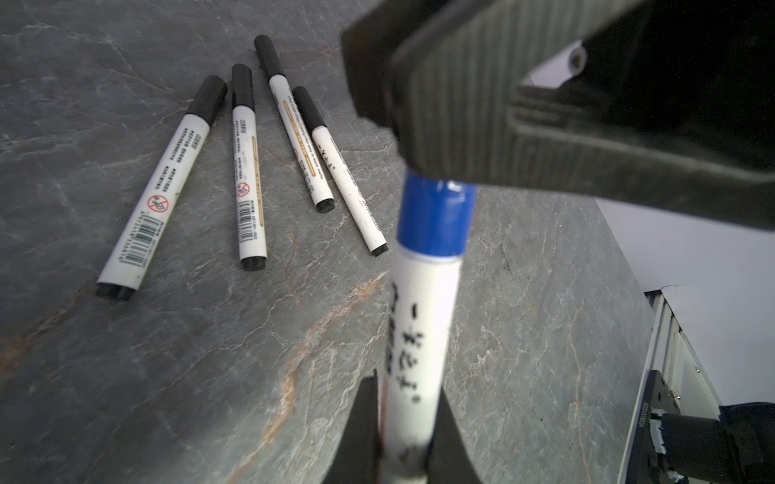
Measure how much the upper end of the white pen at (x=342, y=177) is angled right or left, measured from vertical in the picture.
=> 27° left.
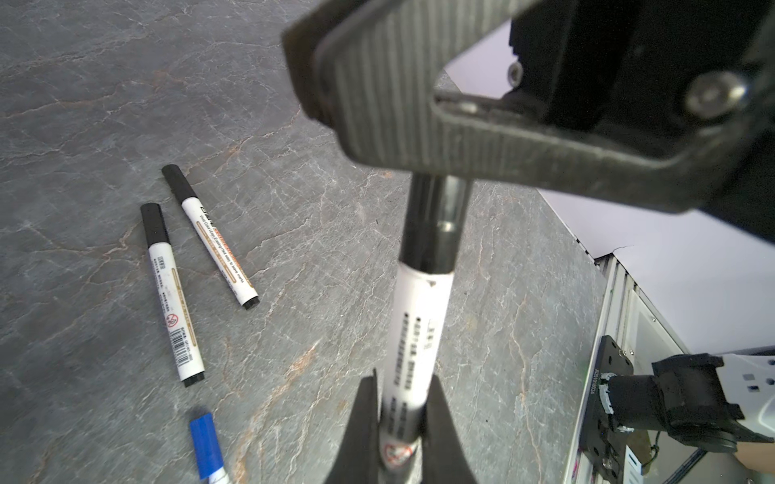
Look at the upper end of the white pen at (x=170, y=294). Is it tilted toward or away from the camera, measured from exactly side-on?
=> Away from the camera.
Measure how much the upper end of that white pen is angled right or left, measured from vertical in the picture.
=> 14° left.
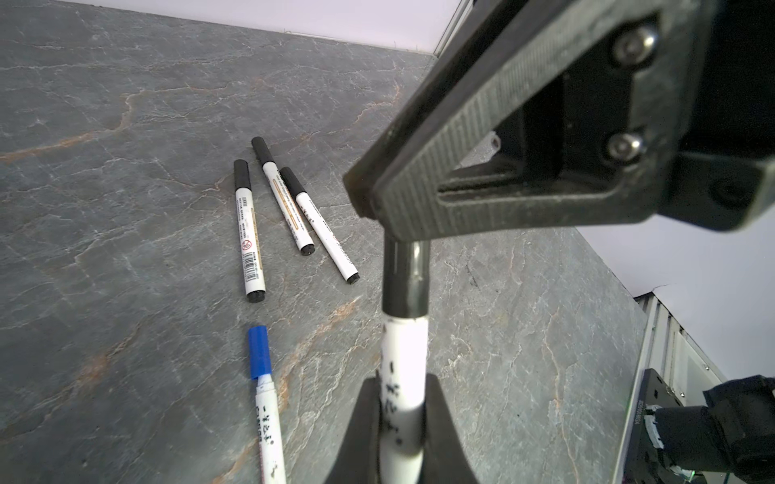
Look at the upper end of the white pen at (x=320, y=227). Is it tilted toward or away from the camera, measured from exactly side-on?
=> Away from the camera.
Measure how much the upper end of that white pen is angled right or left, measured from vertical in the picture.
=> 33° left.
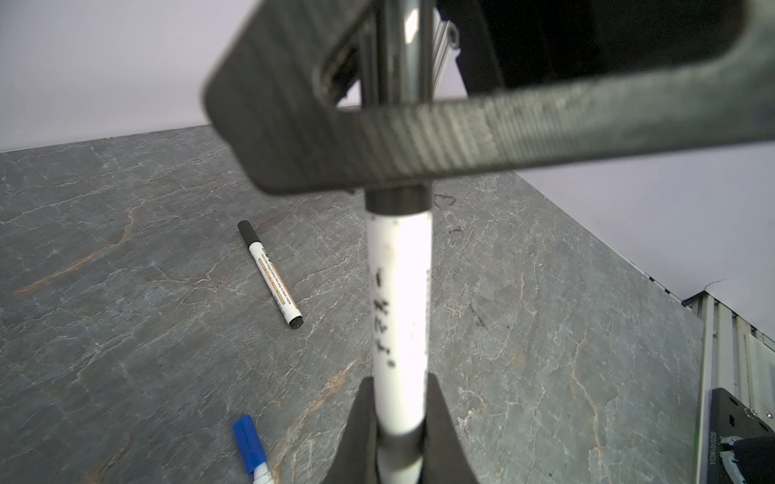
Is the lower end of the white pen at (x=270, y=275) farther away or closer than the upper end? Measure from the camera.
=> Closer.
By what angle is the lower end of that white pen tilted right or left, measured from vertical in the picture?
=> 28° right.
